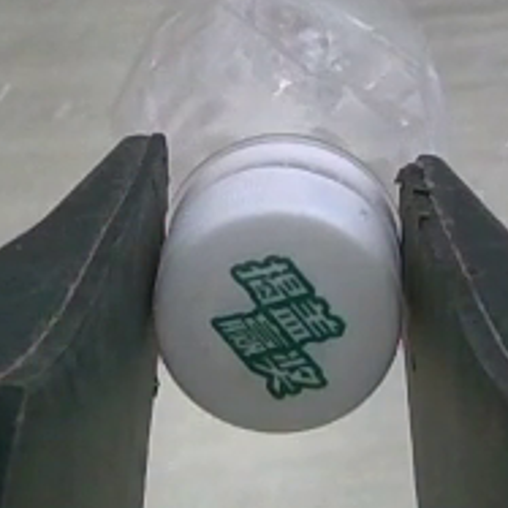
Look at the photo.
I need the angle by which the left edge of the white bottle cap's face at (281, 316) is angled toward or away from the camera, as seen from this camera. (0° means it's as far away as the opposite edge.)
away from the camera by 1°
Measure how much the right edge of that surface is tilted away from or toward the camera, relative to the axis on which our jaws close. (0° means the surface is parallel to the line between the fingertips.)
away from the camera by 1°
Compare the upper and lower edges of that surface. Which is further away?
the lower edge
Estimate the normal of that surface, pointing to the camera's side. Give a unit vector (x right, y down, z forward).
x=-0.03, y=0.44, z=-0.90
